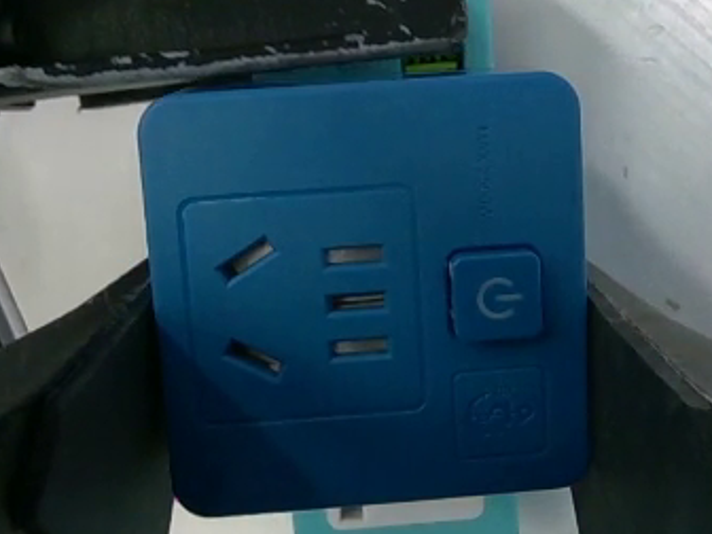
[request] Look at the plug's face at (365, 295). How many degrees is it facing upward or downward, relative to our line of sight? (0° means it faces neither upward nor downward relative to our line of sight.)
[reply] Downward by 13°
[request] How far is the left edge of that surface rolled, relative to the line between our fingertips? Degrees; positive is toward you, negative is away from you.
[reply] 2
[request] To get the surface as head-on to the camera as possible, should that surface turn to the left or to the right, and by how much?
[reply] 0°
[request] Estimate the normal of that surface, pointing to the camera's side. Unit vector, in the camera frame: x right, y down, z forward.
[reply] (0.00, 0.19, -0.98)
